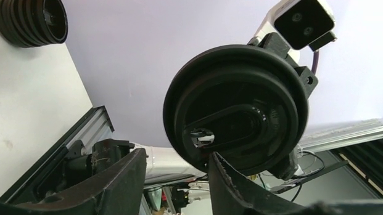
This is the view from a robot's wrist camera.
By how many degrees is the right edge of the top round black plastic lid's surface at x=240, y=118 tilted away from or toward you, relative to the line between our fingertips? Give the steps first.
Normal (right, down, forward): x=-0.12, y=0.43, z=-0.89
Line between the fingertips: x=1.00, y=0.01, z=0.01
Result: 8 degrees toward
